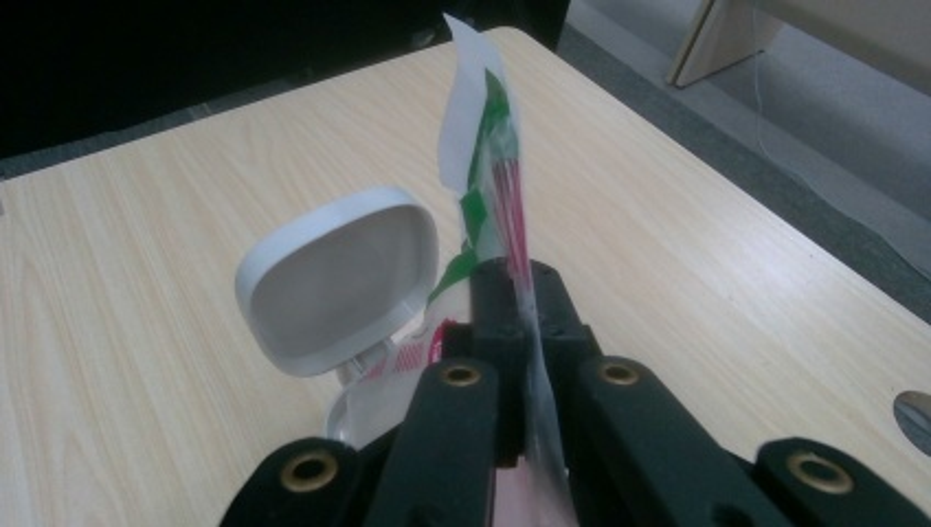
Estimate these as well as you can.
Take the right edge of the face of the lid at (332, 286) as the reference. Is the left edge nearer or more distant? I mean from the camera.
Nearer.

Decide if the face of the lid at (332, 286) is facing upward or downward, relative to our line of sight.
Down.

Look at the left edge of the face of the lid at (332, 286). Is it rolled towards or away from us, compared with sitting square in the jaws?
Towards.

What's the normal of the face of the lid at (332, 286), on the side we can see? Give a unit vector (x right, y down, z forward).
(0.64, 0.63, -0.44)

